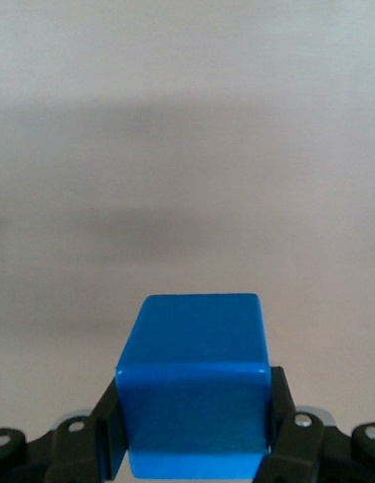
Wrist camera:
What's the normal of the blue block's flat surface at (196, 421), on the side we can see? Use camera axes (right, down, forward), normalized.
(-0.14, 0.29, -0.95)
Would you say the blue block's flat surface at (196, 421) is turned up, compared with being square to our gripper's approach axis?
No
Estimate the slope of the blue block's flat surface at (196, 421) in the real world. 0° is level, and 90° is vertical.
7 degrees
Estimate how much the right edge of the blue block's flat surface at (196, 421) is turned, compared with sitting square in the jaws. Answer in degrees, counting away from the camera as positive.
-4
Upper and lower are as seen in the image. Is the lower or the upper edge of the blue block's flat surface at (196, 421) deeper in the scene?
Lower
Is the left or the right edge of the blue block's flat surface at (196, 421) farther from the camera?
Left
